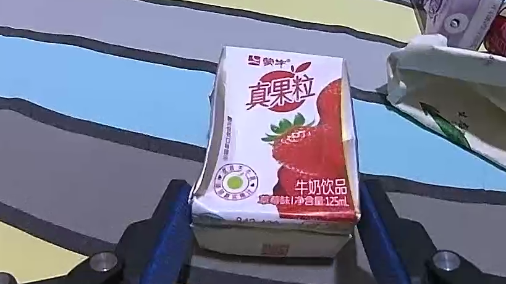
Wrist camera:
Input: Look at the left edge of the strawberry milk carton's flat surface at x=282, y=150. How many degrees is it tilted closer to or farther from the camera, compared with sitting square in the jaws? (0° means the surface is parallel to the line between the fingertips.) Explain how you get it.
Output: Normal (right, down, forward): (0.00, -0.54, -0.84)
Line between the fingertips: (1.00, 0.01, -0.05)
Result: closer by 2°
